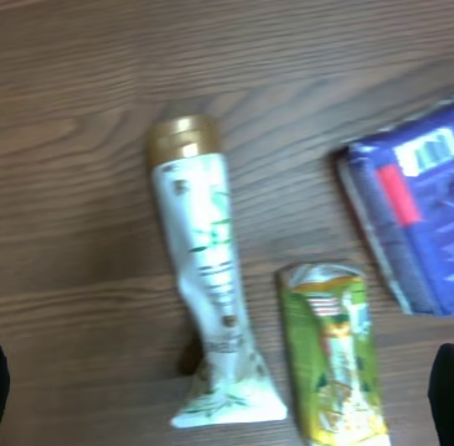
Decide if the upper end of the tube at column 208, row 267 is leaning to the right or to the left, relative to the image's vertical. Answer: left
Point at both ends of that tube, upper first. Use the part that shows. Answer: column 173, row 118 and column 246, row 426
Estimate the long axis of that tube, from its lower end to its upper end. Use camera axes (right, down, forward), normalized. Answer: [-0.23, -0.97, -0.01]
